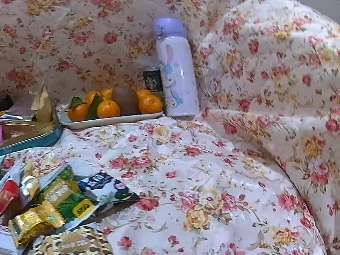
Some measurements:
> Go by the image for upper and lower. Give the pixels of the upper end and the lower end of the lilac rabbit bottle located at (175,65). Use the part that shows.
(165,17) and (182,115)
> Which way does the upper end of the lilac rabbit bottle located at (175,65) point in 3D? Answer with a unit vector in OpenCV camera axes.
[-0.07, -0.99, -0.08]
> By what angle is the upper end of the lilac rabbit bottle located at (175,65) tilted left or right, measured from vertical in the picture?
10 degrees left
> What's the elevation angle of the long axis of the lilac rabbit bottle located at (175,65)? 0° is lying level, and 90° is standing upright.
69 degrees
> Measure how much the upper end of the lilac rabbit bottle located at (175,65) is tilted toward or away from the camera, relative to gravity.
20 degrees away
